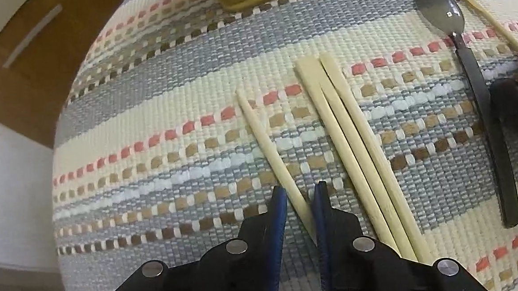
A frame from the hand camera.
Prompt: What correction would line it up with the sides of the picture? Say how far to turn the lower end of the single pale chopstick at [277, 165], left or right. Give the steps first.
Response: Ends: lower [320, 240]; upper [237, 89]
Result: turn it 29° left

